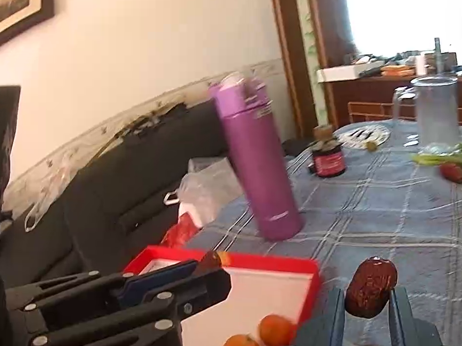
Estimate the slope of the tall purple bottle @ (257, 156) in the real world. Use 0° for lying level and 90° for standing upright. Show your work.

Ends: upper (235, 73); lower (284, 239)
Axis, lower to upper (right, down, forward): x=-0.33, y=-0.89, z=-0.31
Up: x=-0.30, y=-0.90, z=-0.31
Result: 89°

